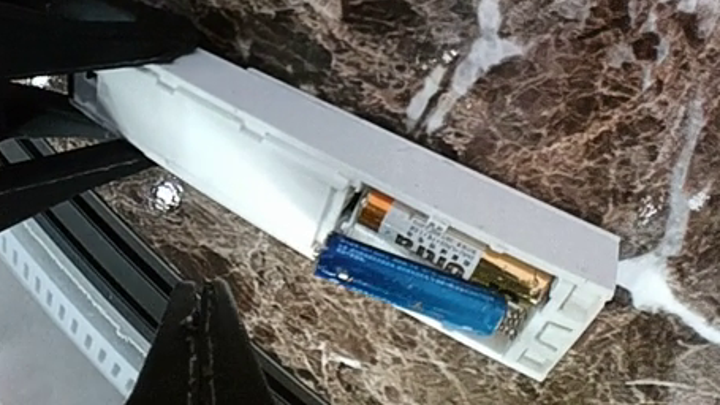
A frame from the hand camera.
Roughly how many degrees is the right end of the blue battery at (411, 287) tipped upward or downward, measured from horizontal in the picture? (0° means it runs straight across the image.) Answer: 20° down
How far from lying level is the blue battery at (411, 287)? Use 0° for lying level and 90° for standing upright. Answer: 7°
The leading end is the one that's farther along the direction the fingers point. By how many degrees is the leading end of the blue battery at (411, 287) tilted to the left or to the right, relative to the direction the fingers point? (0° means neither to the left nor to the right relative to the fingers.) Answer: 58° left
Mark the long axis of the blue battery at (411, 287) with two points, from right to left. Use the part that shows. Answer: (504, 319) and (320, 253)
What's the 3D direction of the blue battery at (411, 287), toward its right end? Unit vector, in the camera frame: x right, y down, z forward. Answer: x=0.93, y=0.35, z=-0.11
